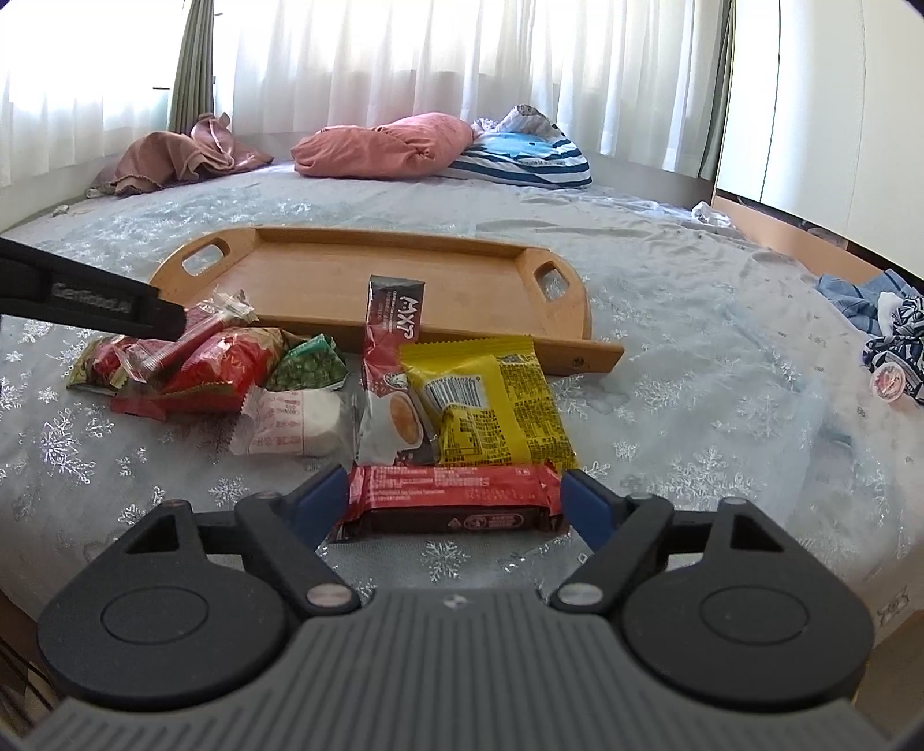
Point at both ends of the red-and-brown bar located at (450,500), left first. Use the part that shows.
(339,500) and (561,494)
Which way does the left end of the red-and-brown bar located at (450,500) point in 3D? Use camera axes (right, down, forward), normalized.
(-0.99, 0.00, -0.12)
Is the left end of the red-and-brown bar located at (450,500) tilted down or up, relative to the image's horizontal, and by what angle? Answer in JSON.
{"direction": "down", "degrees": 2}
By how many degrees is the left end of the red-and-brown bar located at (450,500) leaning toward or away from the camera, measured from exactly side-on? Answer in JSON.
{"direction": "toward", "degrees": 5}
